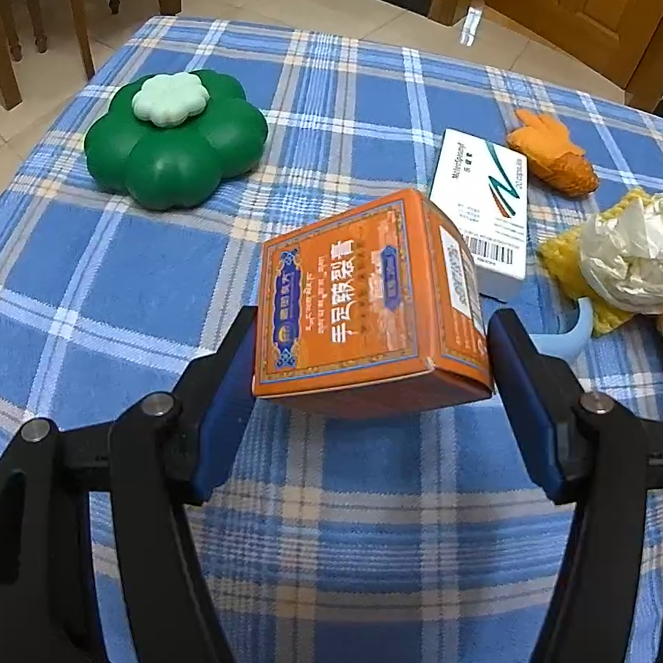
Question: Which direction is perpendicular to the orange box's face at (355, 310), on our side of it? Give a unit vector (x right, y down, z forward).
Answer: [-0.53, -0.27, -0.80]

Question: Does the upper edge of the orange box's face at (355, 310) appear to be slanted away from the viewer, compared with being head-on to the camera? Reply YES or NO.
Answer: YES

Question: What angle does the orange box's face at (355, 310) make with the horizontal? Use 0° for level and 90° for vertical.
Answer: 38 degrees

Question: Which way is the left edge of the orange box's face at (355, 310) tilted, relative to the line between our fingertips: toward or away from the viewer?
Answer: away from the viewer

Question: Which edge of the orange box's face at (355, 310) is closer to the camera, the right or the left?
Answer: the right edge

